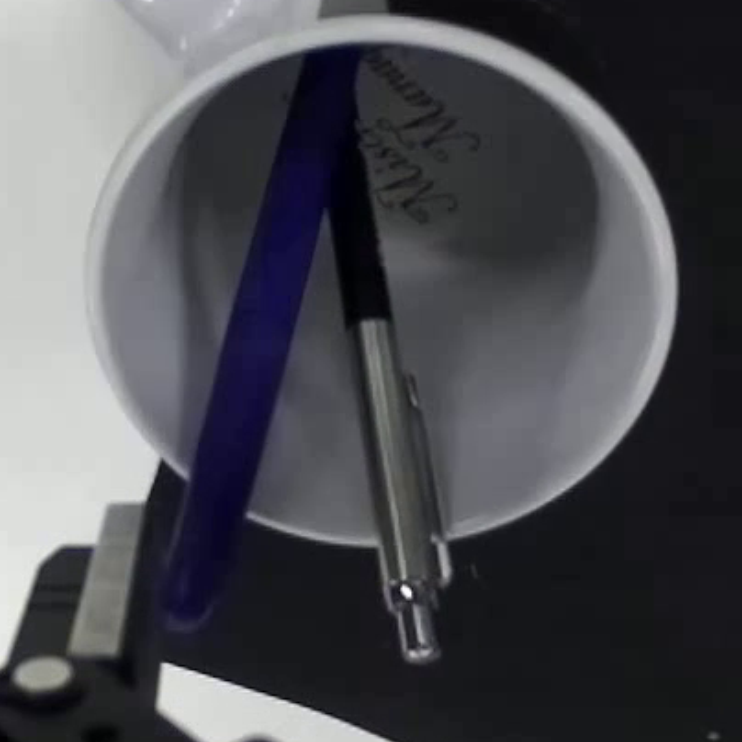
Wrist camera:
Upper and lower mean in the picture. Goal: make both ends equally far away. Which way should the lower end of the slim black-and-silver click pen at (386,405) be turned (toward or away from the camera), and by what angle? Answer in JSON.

{"turn": "away", "degrees": 26}

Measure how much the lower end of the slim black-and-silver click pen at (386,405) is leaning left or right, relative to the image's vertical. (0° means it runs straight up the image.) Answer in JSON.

{"direction": "right", "degrees": 10}

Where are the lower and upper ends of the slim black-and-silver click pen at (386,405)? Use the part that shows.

(431,661) and (342,150)

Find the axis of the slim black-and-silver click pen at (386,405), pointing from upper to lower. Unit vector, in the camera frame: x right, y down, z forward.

(0.15, 0.88, -0.45)

